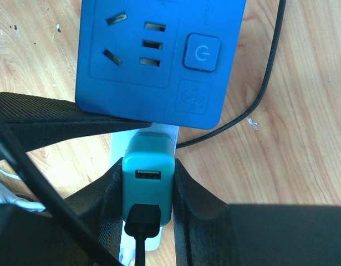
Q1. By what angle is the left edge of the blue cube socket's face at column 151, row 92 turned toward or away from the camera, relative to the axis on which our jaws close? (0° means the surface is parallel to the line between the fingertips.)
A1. 2 degrees toward

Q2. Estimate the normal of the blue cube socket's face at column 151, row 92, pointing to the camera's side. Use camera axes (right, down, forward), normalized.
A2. [0.08, 0.29, -0.95]

